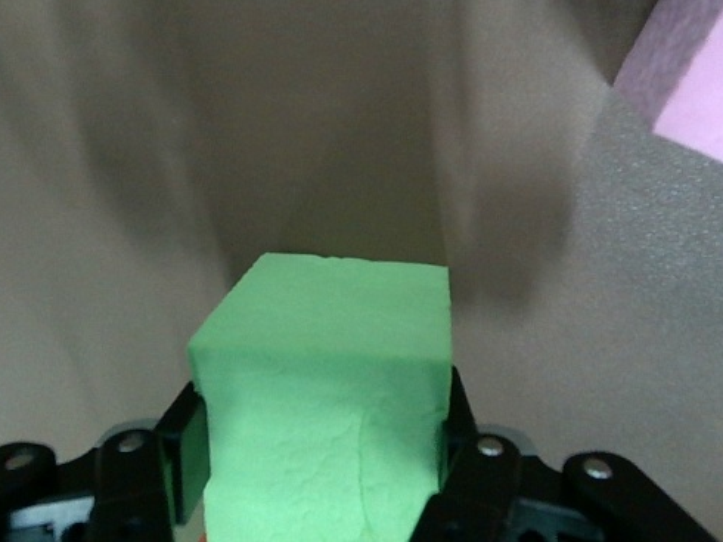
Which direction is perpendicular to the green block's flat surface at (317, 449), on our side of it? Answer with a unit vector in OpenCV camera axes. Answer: (-0.17, 0.33, -0.93)
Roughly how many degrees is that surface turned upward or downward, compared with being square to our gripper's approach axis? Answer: 7 degrees downward
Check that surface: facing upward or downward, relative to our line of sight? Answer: downward
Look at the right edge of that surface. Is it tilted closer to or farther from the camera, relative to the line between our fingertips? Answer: closer to the camera
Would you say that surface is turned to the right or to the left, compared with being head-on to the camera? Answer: to the left
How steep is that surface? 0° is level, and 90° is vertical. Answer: 7 degrees
